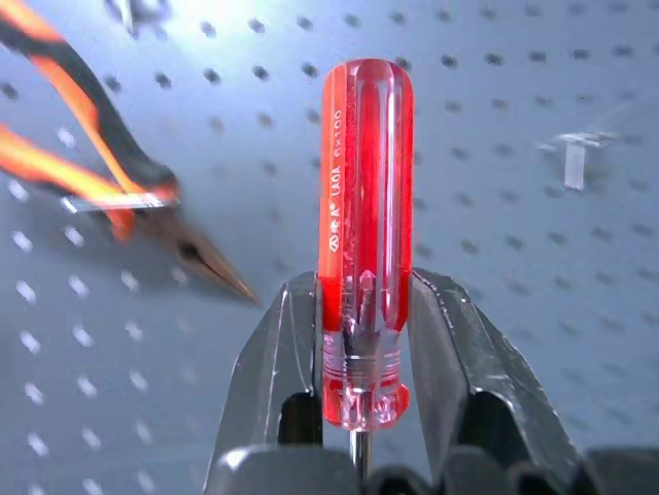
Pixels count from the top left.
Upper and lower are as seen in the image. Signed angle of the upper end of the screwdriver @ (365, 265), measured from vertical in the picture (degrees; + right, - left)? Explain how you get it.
Ends: upper (363, 59); lower (366, 478)
Result: 0

